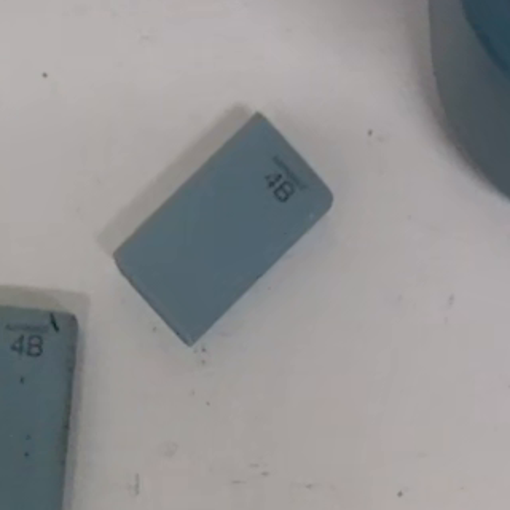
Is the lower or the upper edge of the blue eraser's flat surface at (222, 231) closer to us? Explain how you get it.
Normal (right, down, forward): [-0.01, -0.28, -0.96]
Result: Lower.

